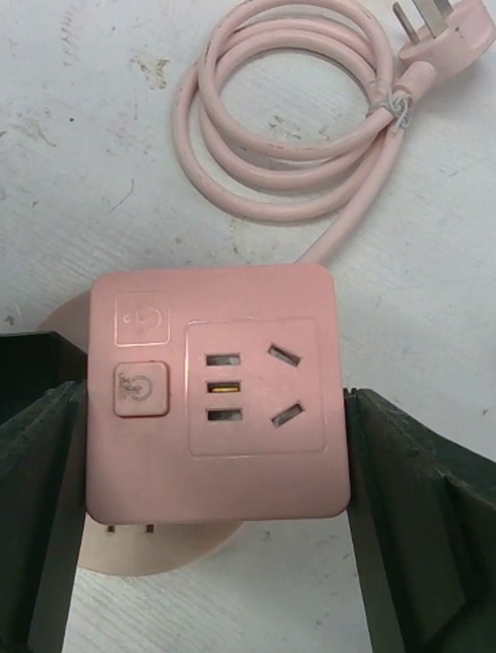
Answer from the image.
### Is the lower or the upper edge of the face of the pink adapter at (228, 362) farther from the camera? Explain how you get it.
Normal (right, down, forward): x=-0.03, y=-0.22, z=-0.97
Result: Upper

